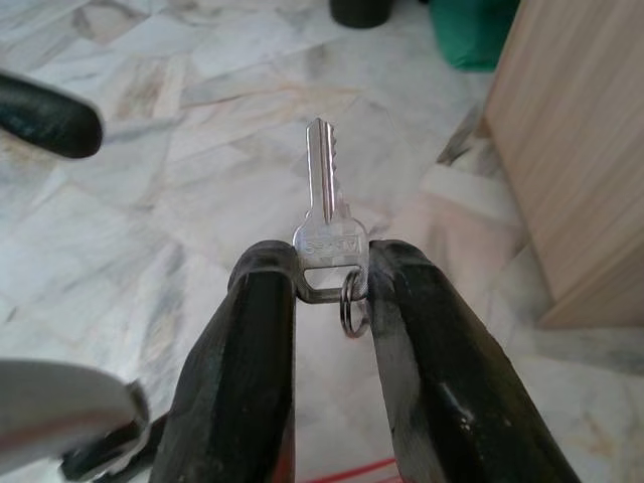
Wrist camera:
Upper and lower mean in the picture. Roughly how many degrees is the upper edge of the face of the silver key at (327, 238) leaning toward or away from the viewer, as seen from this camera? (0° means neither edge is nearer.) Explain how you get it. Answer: Normal (right, down, forward): x=0.18, y=-0.47, z=-0.86
Result: 29° away
